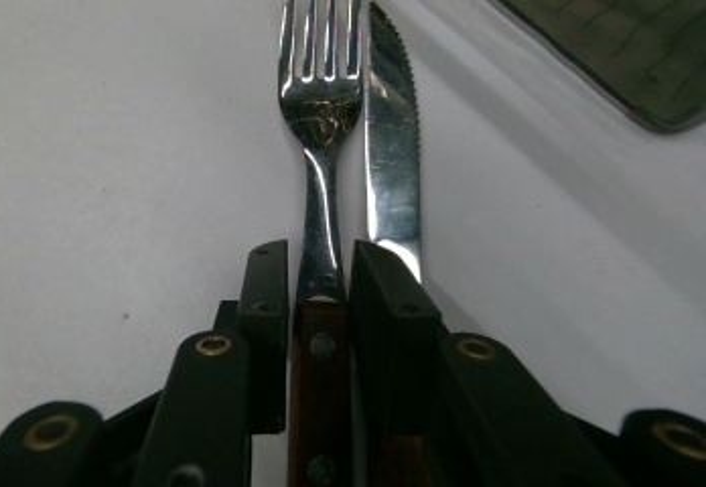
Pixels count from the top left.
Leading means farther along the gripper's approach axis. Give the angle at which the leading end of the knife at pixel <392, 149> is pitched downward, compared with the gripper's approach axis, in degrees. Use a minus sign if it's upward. -58
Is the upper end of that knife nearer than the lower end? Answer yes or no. No
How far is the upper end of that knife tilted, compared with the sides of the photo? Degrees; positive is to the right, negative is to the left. -3
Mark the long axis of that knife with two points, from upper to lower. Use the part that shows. <385, 2> and <398, 281>
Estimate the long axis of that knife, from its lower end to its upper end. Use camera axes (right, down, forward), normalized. x=-0.02, y=-0.97, z=0.24
